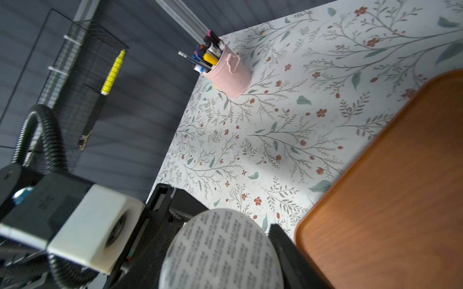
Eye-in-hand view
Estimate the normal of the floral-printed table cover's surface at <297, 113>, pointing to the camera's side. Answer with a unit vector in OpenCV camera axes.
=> (-0.65, -0.29, -0.70)
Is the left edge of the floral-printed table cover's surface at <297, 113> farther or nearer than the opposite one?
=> Farther
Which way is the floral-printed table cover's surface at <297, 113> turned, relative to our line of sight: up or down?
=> Up
